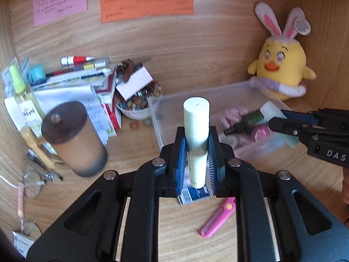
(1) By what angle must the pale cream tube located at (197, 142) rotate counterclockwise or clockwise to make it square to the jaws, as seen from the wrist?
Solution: Turn it 2° clockwise
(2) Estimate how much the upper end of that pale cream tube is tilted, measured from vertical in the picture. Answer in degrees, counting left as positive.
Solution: 1
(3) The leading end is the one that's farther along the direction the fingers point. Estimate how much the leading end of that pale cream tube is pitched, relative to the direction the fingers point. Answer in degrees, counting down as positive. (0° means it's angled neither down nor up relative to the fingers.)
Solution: 74
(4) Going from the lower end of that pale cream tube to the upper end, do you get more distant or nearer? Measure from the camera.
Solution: Nearer
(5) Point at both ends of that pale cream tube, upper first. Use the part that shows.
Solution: (196, 96) and (198, 188)
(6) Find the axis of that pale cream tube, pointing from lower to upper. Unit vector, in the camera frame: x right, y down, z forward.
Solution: (-0.10, -0.70, -0.70)
